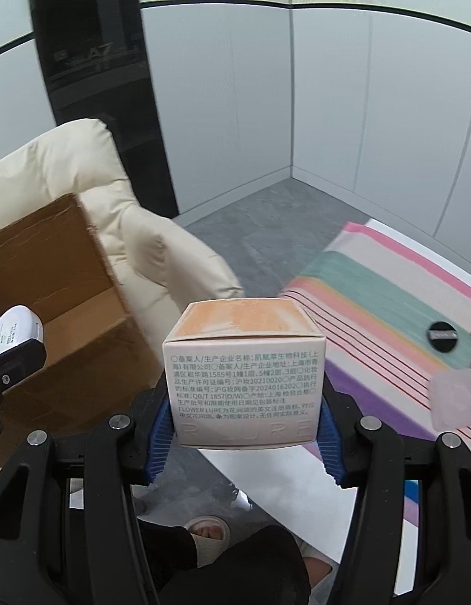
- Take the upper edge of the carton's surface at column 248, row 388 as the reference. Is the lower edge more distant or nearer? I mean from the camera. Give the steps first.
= Normal (right, down, forward): (-0.02, 0.17, -0.98)
Result: more distant
